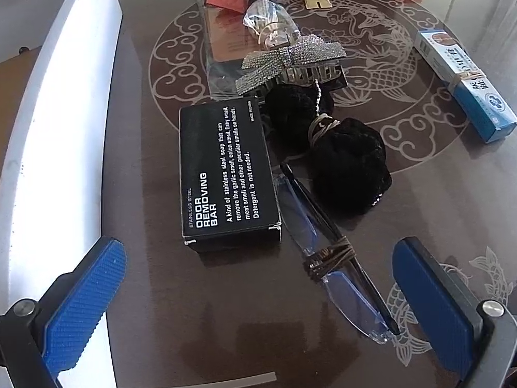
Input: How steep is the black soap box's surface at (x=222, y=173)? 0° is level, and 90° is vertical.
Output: 0°
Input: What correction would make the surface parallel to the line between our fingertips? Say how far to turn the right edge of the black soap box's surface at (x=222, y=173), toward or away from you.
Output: turn it 4° away from me
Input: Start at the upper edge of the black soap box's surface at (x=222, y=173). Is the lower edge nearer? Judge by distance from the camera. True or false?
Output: true
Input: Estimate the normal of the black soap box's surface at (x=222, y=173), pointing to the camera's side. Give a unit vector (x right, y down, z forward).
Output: [-0.04, -0.43, -0.90]
